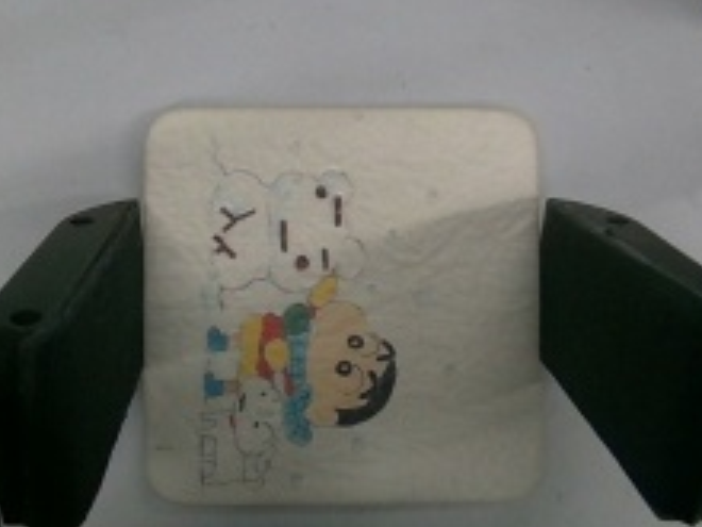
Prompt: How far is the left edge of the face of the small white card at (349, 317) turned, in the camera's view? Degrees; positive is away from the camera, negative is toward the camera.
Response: -5

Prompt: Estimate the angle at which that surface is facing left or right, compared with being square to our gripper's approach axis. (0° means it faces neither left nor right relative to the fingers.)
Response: 1 degree right

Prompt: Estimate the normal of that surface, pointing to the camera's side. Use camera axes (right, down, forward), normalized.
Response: (0.09, 0.01, -1.00)

